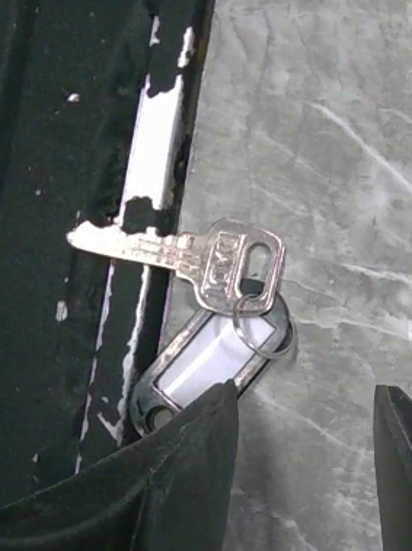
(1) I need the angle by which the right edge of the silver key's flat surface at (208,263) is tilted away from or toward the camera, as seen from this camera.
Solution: Toward by 3°.
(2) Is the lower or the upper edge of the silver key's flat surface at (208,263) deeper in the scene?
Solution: Upper.
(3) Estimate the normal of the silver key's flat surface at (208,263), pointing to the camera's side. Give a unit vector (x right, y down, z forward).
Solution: (-0.06, -0.16, -0.99)
